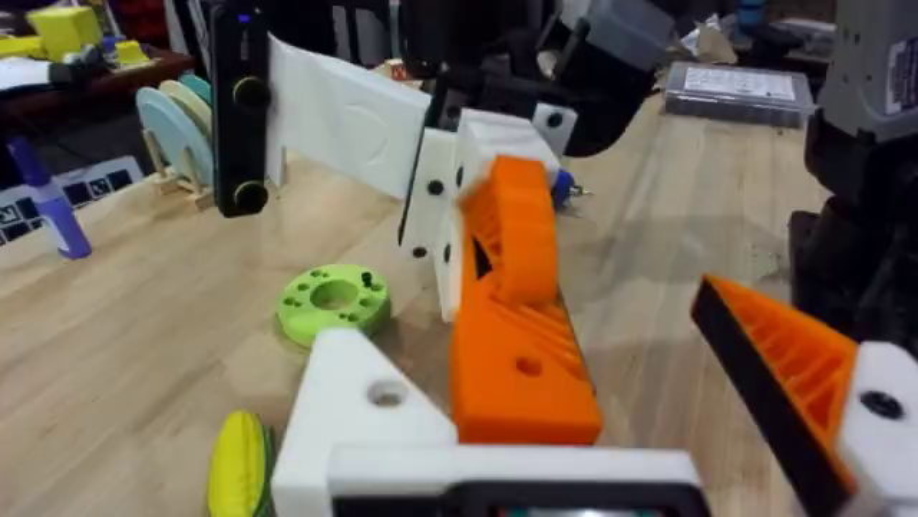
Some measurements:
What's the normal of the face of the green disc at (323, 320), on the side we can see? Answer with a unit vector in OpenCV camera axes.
(-0.01, -0.81, -0.59)
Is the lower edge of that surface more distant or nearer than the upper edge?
Nearer
